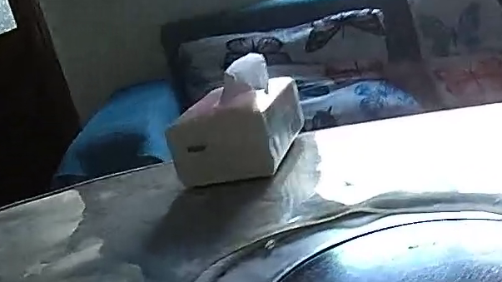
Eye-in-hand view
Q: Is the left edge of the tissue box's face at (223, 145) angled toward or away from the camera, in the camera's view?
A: away from the camera
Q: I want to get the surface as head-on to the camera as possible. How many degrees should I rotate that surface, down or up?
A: turn it up by 14 deg
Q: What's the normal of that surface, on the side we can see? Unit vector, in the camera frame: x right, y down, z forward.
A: (-0.26, 0.22, -0.94)
